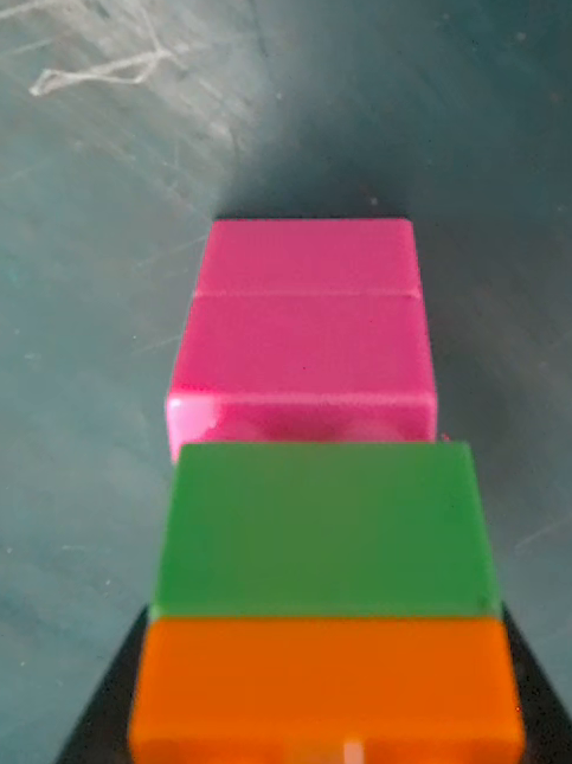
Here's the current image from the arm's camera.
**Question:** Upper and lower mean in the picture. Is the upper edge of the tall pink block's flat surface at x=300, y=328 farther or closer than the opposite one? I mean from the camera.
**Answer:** Farther

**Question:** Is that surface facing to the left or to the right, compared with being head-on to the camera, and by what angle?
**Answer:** To the right by 5 degrees

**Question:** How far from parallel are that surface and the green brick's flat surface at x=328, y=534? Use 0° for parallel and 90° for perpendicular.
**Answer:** 5 degrees

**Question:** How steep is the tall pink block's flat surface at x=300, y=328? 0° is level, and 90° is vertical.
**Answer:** 85 degrees

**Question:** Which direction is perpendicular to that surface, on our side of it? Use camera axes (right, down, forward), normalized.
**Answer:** [0.05, -0.70, -0.71]

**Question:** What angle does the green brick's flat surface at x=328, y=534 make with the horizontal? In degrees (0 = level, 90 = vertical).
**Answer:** 79 degrees

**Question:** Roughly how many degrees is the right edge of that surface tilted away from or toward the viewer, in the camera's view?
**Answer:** Away from the viewer by 5 degrees

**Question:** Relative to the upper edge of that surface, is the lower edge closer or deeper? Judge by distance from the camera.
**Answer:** Closer

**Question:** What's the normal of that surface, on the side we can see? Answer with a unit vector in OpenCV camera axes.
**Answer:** [0.04, -0.63, -0.77]

